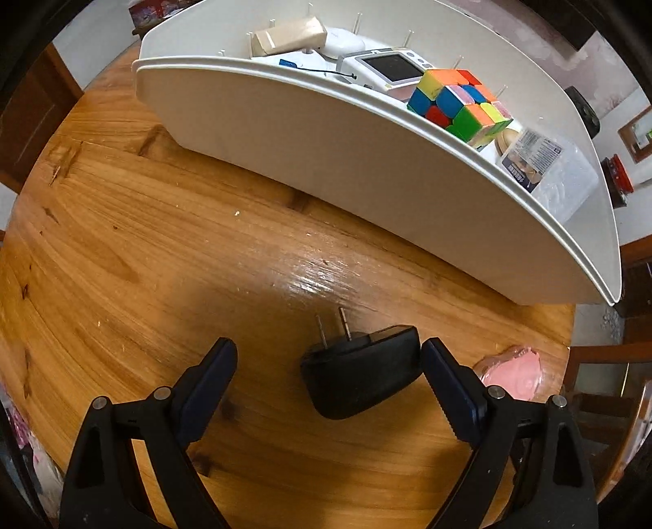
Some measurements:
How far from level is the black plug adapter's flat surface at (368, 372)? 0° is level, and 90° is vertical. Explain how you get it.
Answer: Normal (right, down, forward): (0.26, -0.14, -0.95)
Up: (0.12, -0.21, -0.97)
Result: 9 deg
